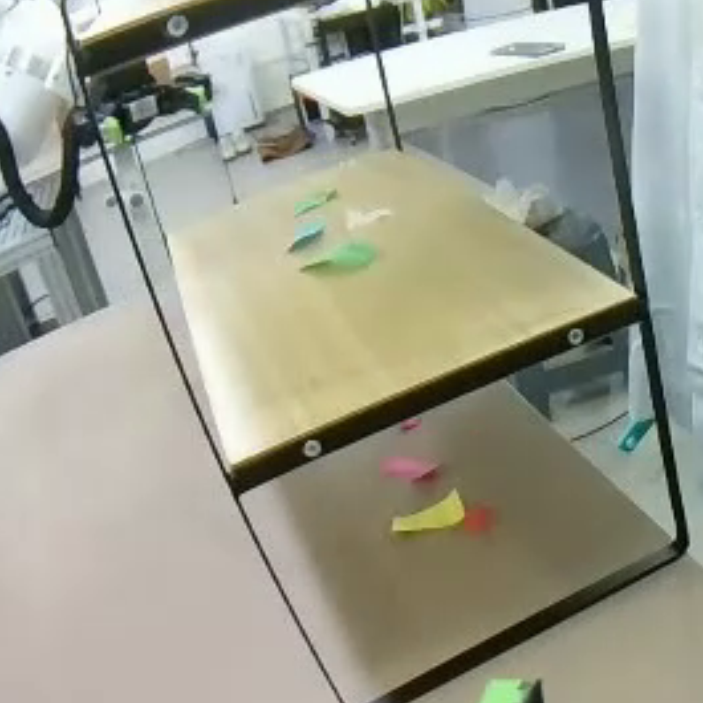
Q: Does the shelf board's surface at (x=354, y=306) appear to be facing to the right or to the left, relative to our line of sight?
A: left
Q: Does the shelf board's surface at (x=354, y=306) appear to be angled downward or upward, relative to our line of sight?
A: up
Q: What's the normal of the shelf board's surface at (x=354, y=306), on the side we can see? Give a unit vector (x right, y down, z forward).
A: (-0.28, -0.86, -0.42)
